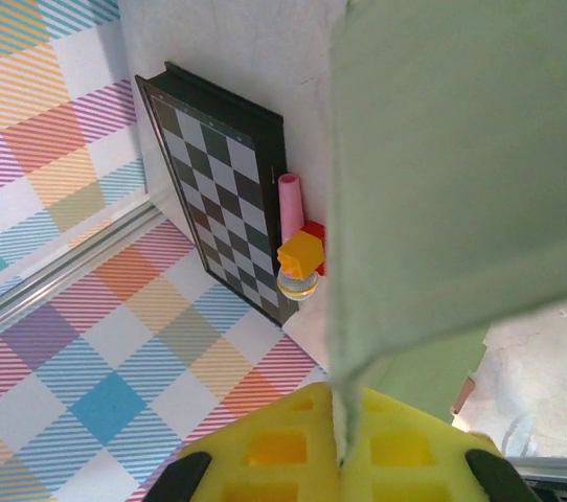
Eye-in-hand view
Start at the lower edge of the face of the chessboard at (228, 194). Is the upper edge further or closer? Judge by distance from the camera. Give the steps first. Normal (right, down, forward): (-0.67, 0.60, -0.44)
Result: closer
